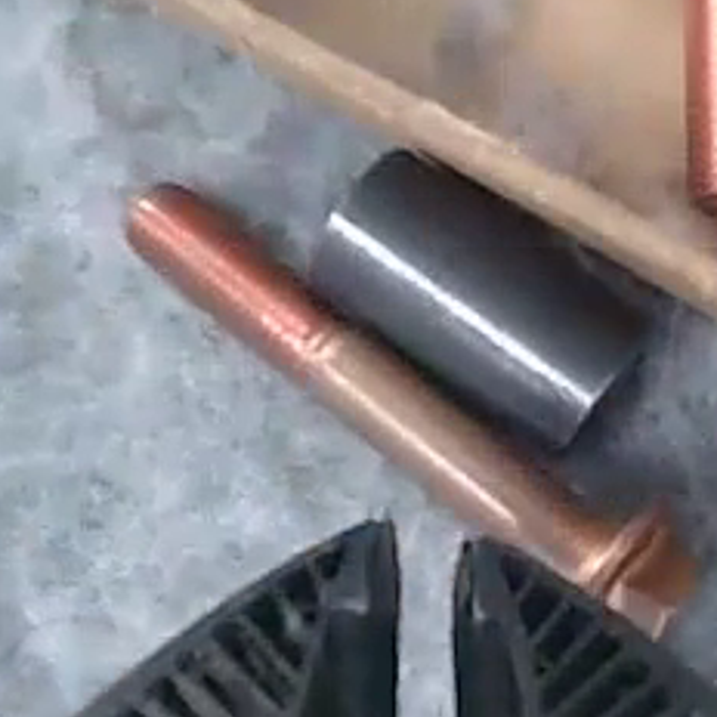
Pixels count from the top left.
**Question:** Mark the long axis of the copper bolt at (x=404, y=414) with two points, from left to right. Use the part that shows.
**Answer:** (x=130, y=207) and (x=672, y=618)

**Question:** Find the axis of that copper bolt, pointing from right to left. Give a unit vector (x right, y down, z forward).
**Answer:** x=-0.76, y=-0.58, z=0.29

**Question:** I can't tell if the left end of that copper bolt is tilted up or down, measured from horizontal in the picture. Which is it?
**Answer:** Up.

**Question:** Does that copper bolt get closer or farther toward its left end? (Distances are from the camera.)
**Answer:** Farther.

